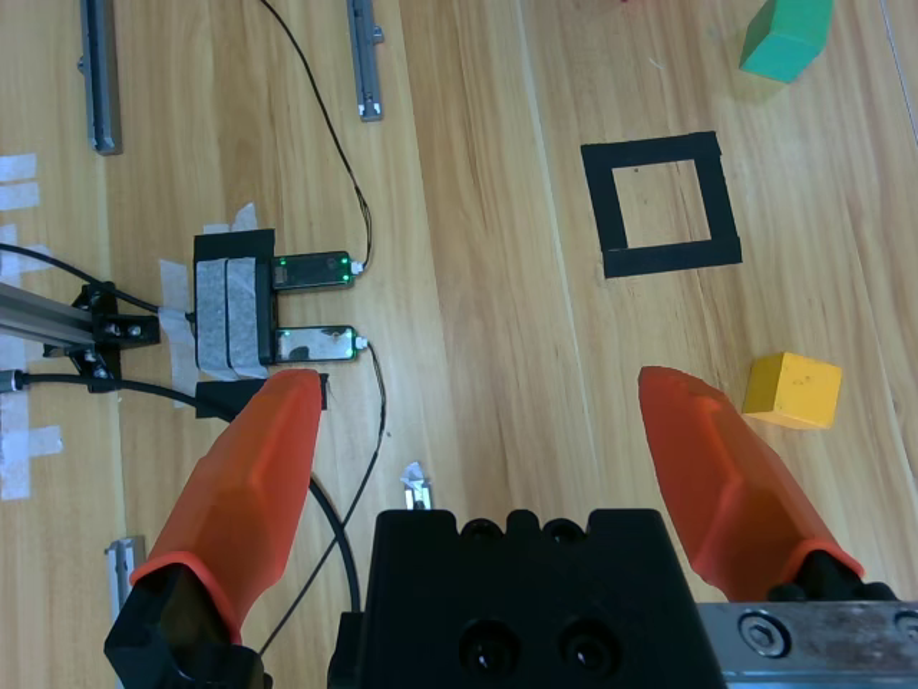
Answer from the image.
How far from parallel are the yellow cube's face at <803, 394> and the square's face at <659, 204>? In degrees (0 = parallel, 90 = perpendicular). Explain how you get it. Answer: Normal (right, down, forward): x=0.03, y=-0.15, z=-0.99
Other normal: x=0.03, y=-0.15, z=-0.99
Result: 0°
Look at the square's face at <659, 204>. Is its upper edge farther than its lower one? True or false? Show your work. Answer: Normal (right, down, forward): x=0.03, y=-0.15, z=-0.99
Result: true
